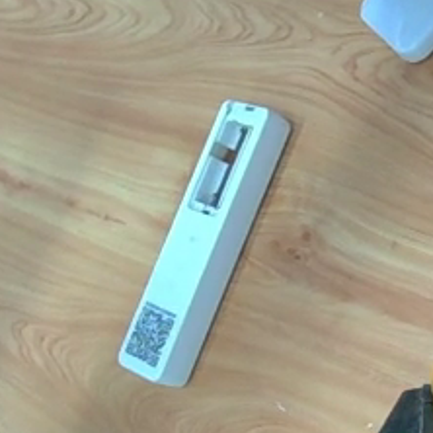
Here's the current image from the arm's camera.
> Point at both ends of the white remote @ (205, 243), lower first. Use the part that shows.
(151, 381) and (258, 105)
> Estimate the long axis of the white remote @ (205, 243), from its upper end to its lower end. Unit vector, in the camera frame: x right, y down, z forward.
[-0.36, 0.93, -0.12]
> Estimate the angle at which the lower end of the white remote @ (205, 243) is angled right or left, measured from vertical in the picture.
Left by 21°.
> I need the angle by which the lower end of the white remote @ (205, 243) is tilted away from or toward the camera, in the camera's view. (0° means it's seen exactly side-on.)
Toward by 5°.
